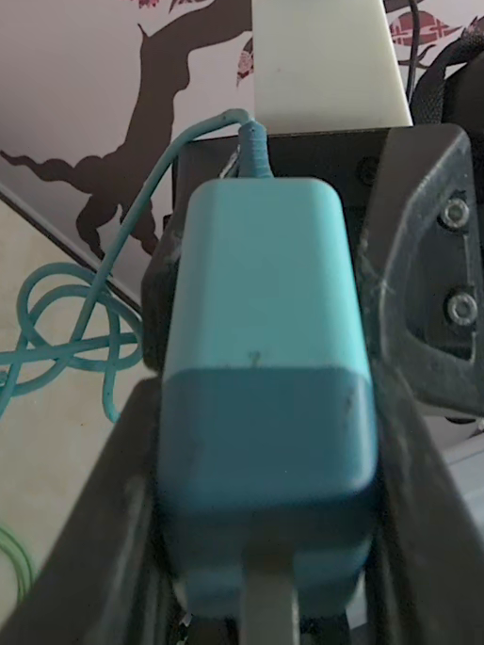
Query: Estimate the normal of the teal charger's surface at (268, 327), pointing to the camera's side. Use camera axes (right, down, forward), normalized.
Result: [-0.01, -0.55, -0.83]
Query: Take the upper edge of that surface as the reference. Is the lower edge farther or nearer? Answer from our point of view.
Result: Nearer
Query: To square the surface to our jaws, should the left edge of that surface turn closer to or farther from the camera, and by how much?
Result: 0 degrees
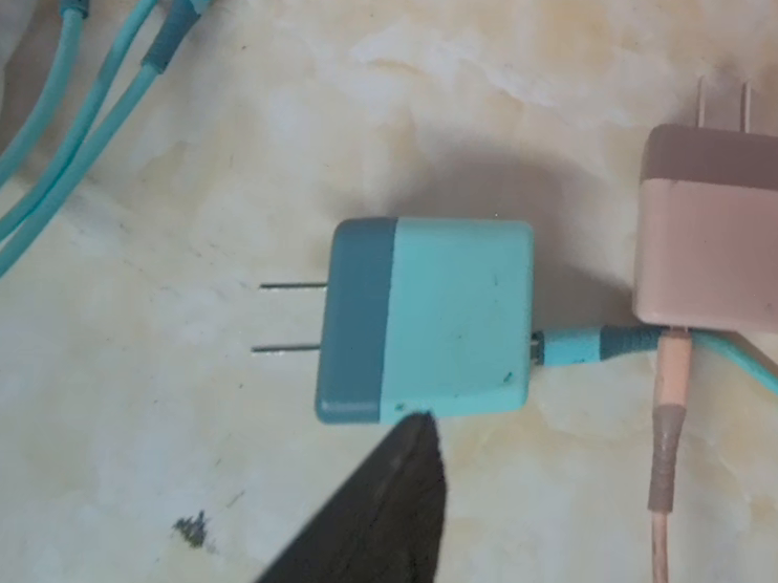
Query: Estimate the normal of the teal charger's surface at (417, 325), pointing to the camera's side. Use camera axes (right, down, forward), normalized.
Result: [-0.13, 0.09, -0.99]
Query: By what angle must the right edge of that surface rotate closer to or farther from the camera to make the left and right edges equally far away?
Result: Turn it farther from the camera by 5 degrees
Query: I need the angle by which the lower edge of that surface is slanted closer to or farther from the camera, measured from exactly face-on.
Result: Farther by 8 degrees
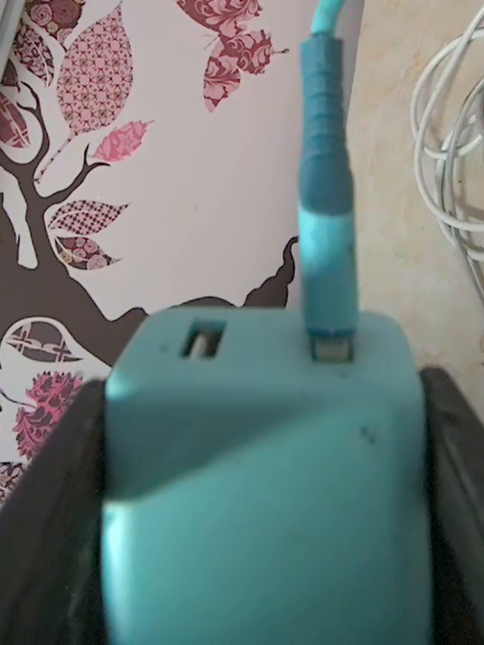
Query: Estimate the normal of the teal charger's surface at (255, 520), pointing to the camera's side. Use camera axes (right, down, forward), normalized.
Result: [-0.08, 0.30, -0.95]
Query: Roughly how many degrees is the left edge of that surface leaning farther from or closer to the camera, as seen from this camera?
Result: Farther by 4 degrees
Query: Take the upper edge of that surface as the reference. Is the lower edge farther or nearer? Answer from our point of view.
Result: Farther
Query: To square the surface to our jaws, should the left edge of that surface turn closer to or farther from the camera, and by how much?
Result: Turn it closer to the camera by 3 degrees
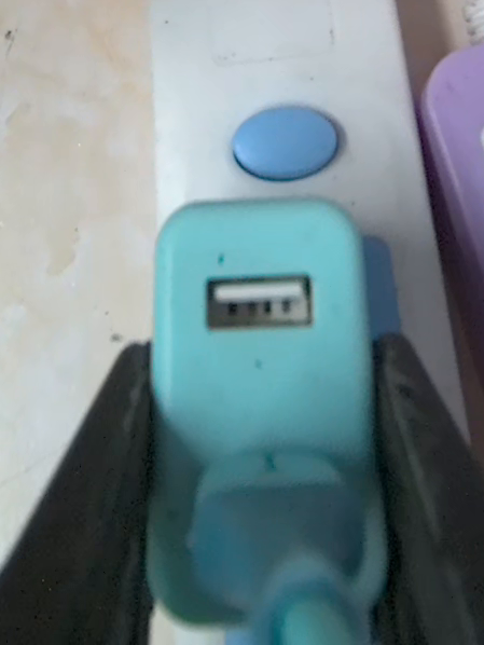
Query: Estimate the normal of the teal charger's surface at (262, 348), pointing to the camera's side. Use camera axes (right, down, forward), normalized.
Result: [-0.05, 0.00, -1.00]
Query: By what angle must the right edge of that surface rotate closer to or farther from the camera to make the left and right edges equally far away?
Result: Turn it farther from the camera by 1 degree
